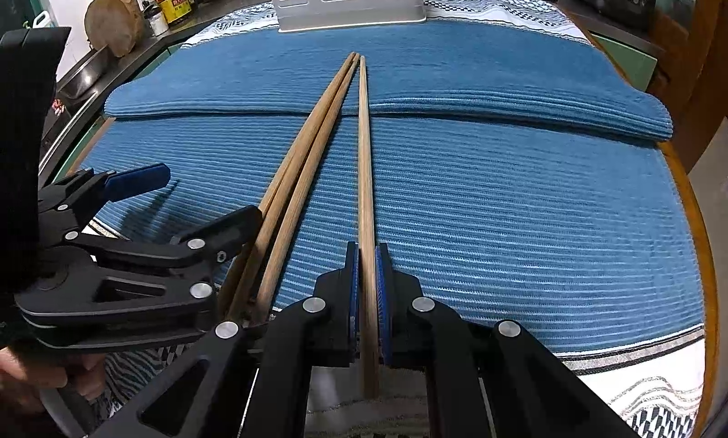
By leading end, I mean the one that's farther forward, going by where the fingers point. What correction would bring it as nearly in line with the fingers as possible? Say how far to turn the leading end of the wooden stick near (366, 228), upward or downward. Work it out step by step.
Ends: upper (362, 56); lower (370, 398)
Axis, lower to upper (right, down, forward): [-0.02, -0.87, 0.49]
Fingers: [-0.01, -0.38, 0.92]
Result: Turn it 38 degrees down
